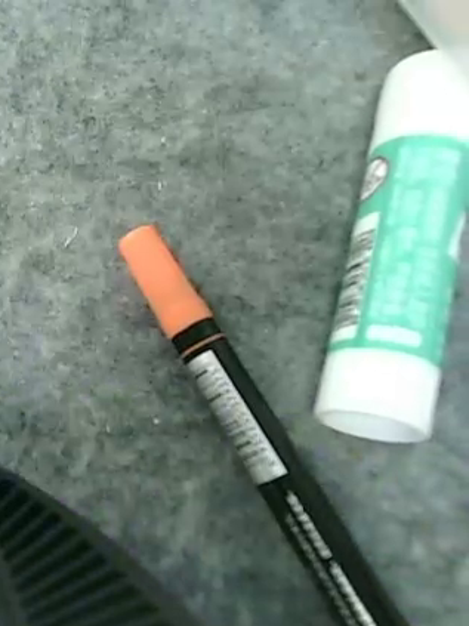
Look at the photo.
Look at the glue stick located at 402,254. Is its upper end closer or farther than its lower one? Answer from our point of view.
Farther
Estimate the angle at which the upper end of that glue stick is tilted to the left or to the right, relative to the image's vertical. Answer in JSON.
{"direction": "right", "degrees": 9}
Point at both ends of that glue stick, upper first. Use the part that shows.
433,51 and 370,438
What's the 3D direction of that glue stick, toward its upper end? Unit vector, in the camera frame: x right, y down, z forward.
x=0.18, y=-0.94, z=0.30
